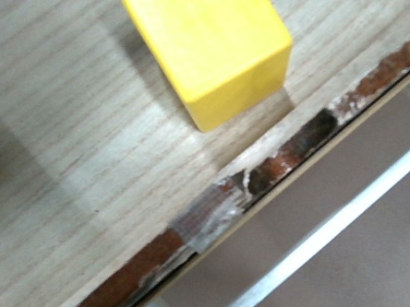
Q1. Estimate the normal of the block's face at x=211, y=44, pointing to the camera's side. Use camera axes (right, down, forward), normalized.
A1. [-0.14, -0.19, -0.97]

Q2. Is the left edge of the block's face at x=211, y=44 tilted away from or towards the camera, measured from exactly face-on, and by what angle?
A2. away by 7°

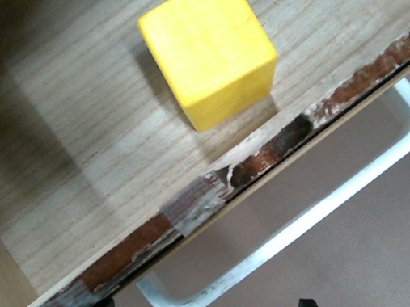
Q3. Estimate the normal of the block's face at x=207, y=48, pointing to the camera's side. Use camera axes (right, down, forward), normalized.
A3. [-0.12, -0.14, -0.98]

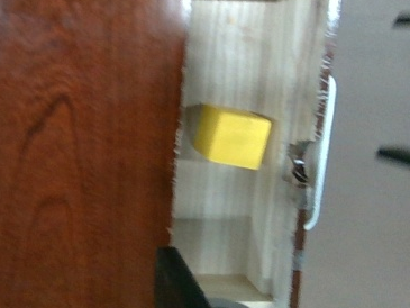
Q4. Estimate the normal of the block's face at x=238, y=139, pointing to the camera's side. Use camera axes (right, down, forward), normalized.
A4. [0.31, 0.26, -0.91]

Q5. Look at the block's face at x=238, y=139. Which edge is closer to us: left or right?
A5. left

